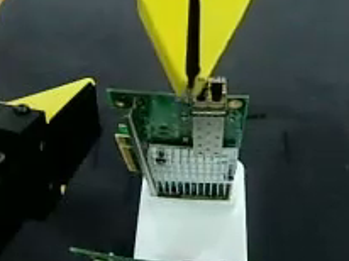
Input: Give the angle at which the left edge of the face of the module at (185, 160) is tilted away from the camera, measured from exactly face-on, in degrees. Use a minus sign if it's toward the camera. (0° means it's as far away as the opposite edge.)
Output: 6
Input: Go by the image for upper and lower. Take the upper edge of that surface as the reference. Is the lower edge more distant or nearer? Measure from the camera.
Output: more distant
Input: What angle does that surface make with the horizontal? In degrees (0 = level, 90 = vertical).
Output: 87 degrees
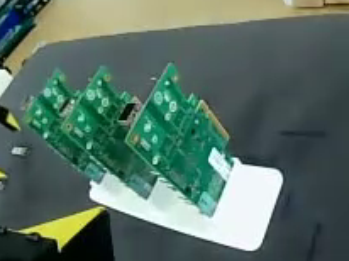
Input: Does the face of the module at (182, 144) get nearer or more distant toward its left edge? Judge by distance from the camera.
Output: nearer
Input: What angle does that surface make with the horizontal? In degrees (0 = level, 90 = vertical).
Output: 89 degrees
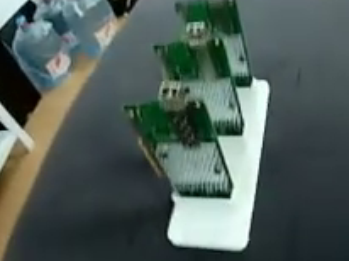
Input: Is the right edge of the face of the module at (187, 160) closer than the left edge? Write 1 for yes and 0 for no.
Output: 1
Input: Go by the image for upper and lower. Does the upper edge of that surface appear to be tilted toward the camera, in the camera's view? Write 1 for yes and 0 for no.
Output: 1
